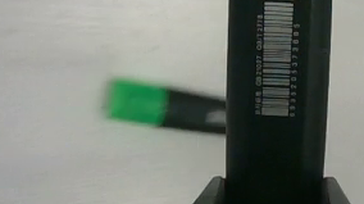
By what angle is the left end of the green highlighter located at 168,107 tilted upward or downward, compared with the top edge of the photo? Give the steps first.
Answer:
Ends: left 106,95; right 227,120
Result: Up by 12 degrees
